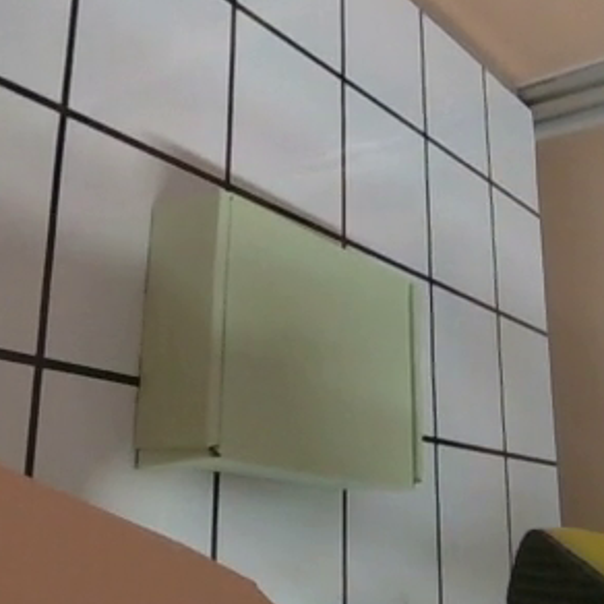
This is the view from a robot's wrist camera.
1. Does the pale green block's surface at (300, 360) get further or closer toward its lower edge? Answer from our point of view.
closer
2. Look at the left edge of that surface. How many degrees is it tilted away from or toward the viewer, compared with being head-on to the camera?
55° toward
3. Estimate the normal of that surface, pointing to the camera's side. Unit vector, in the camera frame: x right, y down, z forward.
[0.81, -0.14, -0.57]
